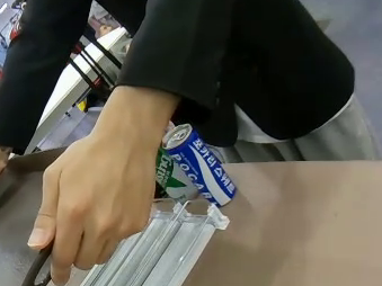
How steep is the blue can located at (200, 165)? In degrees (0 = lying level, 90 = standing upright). 88 degrees
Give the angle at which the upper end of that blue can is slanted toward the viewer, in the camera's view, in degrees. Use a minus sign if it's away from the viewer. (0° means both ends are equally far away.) 29
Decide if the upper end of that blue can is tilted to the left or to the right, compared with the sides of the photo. left
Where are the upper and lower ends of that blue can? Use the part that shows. (171, 130) and (228, 201)
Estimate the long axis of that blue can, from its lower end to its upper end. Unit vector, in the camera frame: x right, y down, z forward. [-0.57, -0.70, -0.43]
